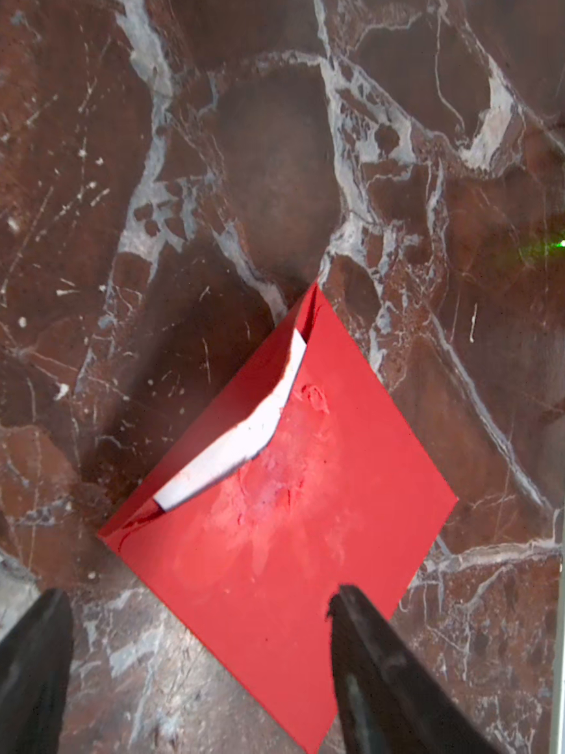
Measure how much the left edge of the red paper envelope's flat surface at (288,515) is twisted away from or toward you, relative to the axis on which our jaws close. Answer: 26 deg toward.
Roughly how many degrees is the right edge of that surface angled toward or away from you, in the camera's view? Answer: 38 deg away.
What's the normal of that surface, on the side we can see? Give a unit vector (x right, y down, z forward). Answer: x=0.59, y=-0.02, z=-0.81
